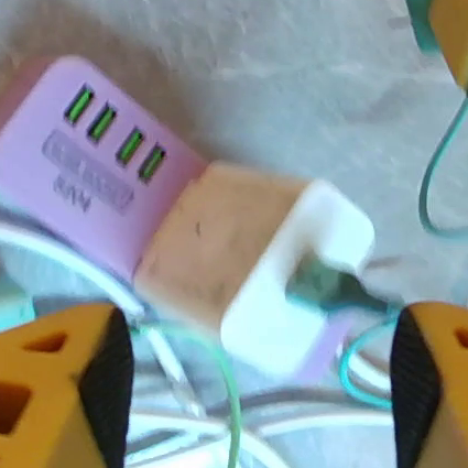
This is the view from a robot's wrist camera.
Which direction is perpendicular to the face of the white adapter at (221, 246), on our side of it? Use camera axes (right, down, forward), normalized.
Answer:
(-0.66, -0.51, -0.55)
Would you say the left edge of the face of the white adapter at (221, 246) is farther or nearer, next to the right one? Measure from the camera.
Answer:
Farther
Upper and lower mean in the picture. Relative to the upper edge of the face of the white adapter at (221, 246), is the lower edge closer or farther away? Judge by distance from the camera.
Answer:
Closer
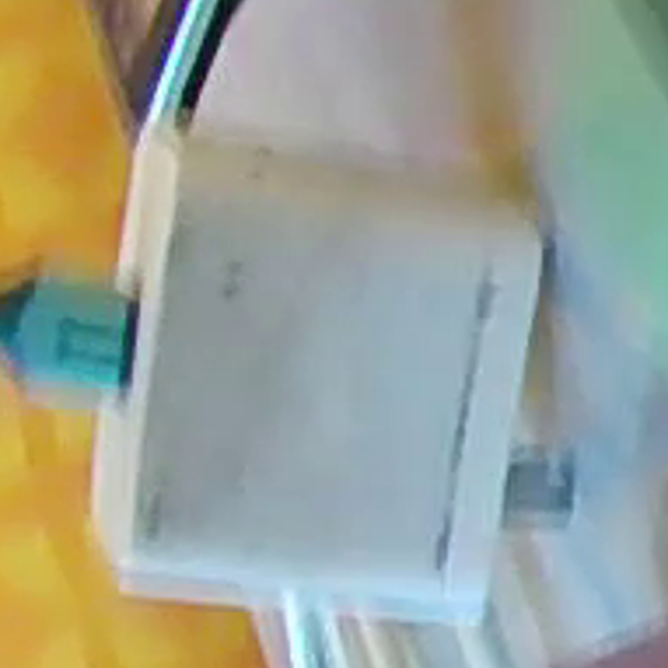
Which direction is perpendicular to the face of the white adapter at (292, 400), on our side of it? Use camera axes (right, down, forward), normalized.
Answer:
(0.30, 0.24, -0.92)
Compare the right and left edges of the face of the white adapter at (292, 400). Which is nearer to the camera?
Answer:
Left
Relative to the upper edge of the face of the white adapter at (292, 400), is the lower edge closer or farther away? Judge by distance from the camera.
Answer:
Farther away
